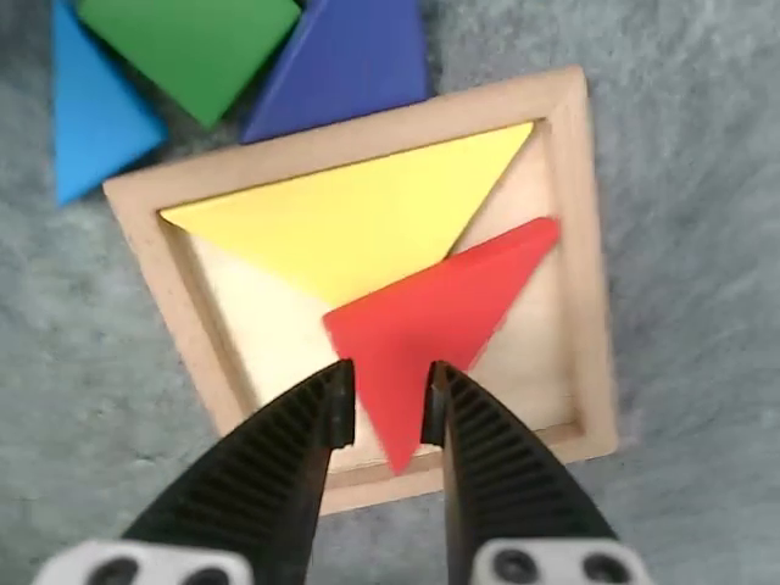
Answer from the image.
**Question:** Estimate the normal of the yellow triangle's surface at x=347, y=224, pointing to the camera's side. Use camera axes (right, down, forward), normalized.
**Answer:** x=0.11, y=0.45, z=-0.89

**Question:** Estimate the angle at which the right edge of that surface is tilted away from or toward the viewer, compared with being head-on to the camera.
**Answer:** away by 2°

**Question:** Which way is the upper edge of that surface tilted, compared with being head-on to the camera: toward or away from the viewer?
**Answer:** toward

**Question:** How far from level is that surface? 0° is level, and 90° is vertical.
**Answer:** 5°

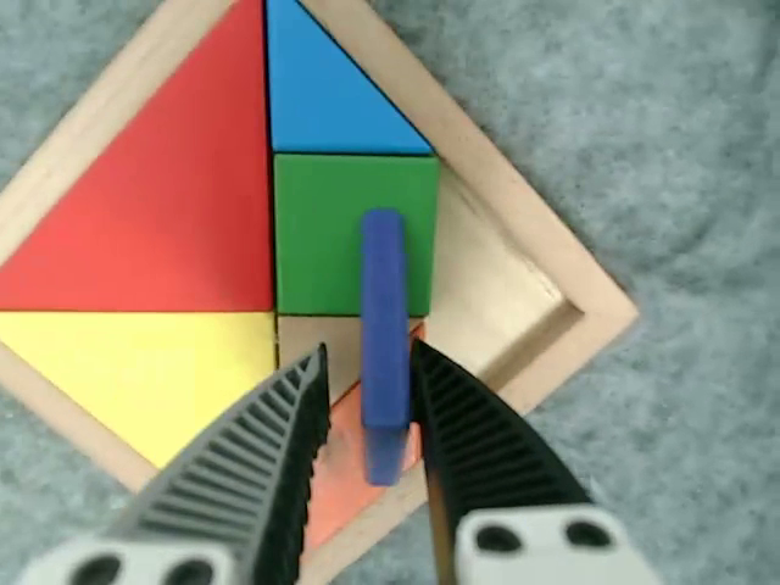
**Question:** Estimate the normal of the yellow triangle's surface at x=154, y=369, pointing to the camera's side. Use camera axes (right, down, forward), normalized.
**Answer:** x=0.03, y=0.33, z=-0.94

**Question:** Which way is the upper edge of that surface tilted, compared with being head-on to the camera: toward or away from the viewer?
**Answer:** toward

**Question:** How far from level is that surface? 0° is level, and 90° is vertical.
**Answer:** 2°

